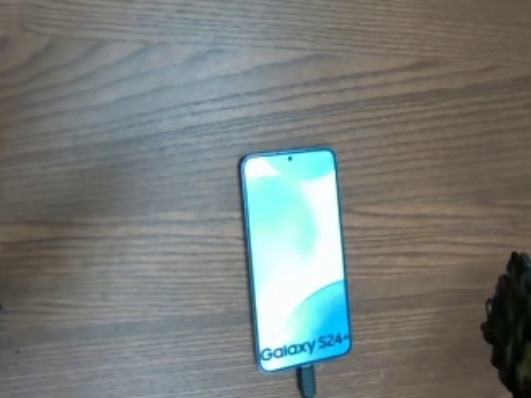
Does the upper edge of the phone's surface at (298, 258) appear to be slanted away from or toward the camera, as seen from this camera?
toward the camera

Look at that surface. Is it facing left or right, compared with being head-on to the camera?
right

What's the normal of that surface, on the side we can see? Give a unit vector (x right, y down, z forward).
x=0.33, y=0.10, z=-0.94

